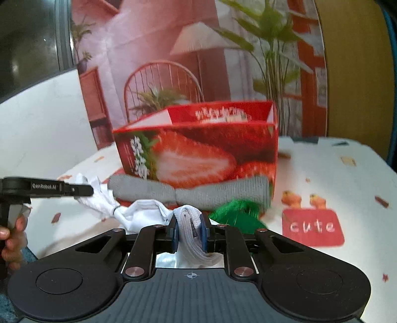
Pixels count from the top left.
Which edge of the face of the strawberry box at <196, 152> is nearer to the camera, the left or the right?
Right
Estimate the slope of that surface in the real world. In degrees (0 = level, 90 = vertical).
90°
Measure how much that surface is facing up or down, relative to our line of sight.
Down by 25°
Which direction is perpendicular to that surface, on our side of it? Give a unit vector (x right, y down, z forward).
x=-0.38, y=0.42, z=-0.82
